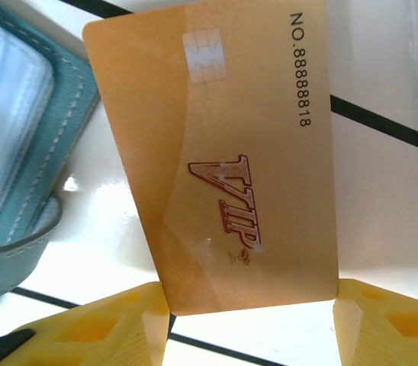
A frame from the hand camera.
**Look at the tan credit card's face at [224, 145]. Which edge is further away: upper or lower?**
the lower edge

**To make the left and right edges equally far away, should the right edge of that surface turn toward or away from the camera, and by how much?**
turn it 3 degrees away from the camera

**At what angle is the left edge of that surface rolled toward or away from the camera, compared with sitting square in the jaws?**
1 degree toward the camera

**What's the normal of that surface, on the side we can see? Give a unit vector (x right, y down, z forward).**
[-0.10, 0.36, -0.93]

